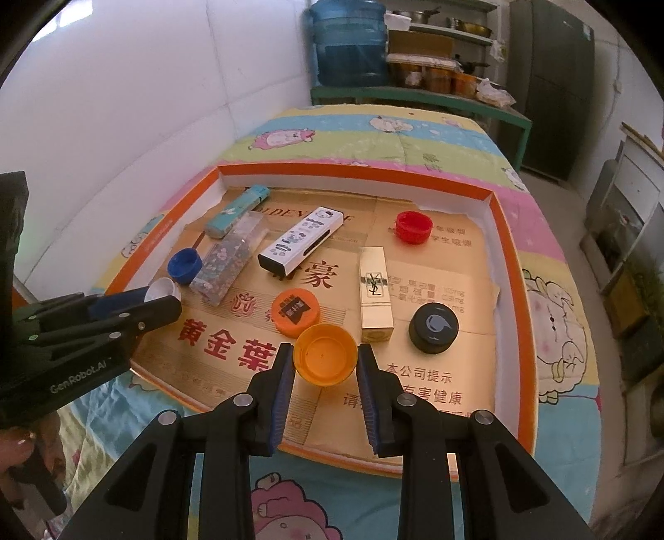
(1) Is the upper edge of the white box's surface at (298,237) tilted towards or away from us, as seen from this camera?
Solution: Away from us.
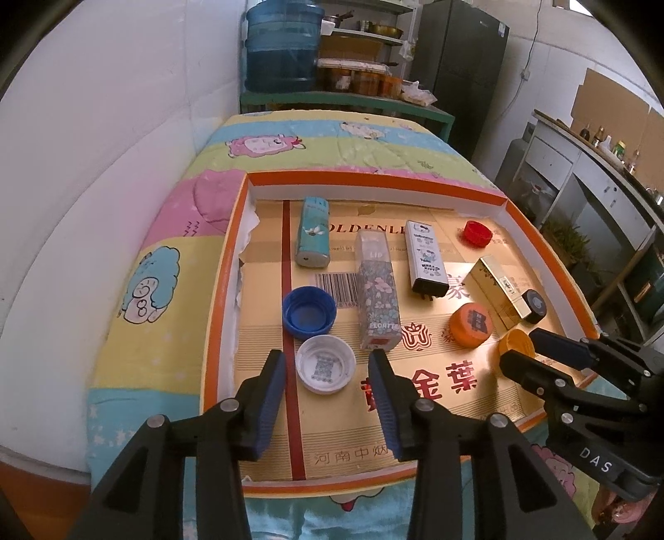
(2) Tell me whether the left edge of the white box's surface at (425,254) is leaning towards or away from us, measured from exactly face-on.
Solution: Towards us.
